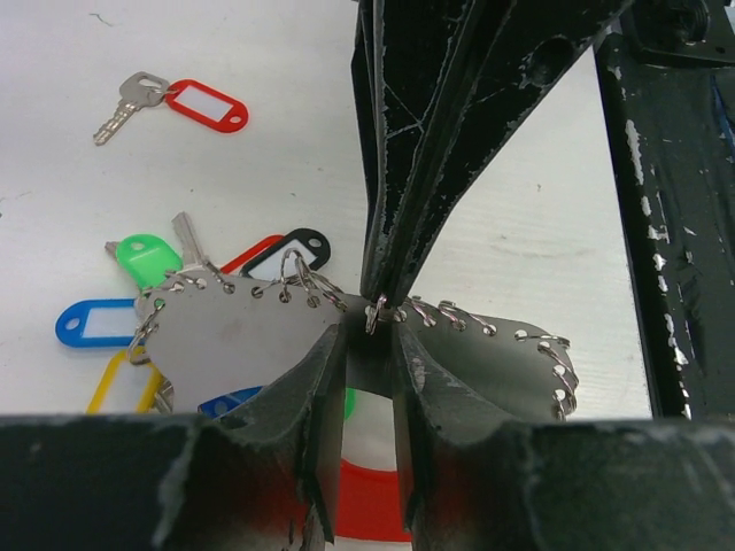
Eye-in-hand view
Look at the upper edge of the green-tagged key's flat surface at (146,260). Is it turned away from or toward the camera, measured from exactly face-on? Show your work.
Normal (right, down, forward): x=0.19, y=-0.46, z=-0.87
Result: away from the camera
